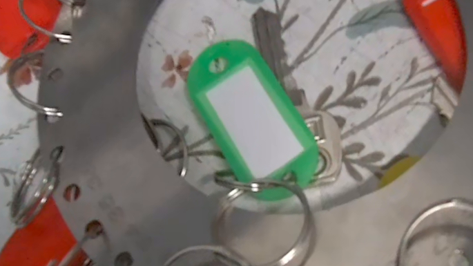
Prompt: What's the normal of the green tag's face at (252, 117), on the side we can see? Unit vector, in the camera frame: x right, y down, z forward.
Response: (-0.31, -0.43, -0.85)

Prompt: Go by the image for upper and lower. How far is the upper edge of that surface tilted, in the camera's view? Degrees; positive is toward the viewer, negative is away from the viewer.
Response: -28

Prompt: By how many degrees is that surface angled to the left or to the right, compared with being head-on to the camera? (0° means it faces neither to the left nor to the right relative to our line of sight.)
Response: Left by 18 degrees.

